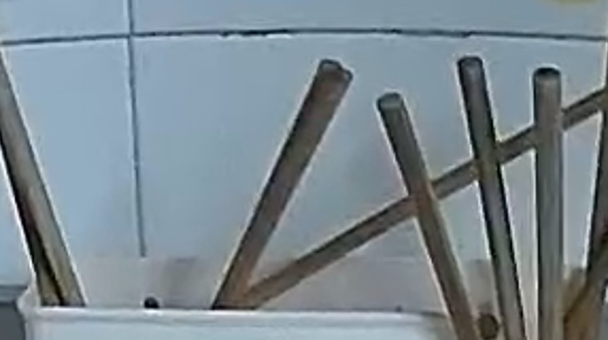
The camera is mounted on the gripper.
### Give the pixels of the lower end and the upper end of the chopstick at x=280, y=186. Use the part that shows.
x=221, y=311 and x=340, y=62

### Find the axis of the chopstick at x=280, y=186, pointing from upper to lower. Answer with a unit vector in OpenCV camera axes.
x=-0.40, y=0.83, z=0.39

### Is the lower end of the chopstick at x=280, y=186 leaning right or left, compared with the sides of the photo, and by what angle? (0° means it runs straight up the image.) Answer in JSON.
{"direction": "left", "degrees": 26}

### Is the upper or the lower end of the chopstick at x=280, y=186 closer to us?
upper

